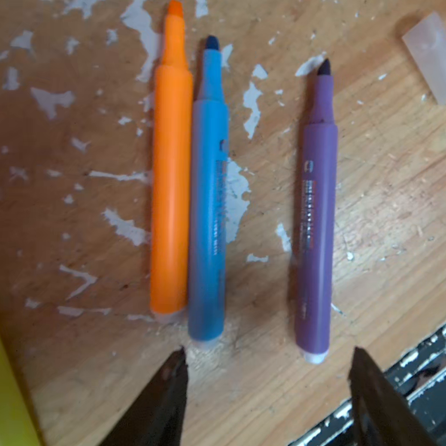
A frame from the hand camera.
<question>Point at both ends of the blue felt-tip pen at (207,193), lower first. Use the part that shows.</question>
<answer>(205,348) and (211,35)</answer>
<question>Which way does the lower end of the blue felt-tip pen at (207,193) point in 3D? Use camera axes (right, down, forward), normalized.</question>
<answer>(-0.02, 0.99, 0.12)</answer>
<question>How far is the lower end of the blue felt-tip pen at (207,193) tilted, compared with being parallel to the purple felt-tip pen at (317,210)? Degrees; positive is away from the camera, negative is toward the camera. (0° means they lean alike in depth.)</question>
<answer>-1</answer>
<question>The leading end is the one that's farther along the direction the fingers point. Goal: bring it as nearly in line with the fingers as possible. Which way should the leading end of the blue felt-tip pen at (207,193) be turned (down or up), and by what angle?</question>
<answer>turn it 66° down</answer>
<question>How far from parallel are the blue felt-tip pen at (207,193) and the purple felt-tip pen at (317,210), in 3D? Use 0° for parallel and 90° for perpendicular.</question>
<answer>1°</answer>
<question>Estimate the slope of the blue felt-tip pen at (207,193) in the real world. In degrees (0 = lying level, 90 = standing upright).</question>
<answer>2°</answer>
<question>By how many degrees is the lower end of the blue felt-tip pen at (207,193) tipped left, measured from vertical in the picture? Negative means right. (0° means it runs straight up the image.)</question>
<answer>1</answer>
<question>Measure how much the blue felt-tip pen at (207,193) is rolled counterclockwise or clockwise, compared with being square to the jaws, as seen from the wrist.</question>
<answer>2° clockwise</answer>
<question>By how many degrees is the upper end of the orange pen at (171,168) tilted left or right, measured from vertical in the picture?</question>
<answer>1° right</answer>
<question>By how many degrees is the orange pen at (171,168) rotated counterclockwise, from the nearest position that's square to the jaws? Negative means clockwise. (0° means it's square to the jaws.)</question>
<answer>-3</answer>
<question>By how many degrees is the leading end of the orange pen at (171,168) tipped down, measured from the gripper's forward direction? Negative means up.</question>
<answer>-66</answer>
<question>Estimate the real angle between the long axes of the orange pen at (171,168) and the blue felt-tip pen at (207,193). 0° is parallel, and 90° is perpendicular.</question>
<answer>0°</answer>
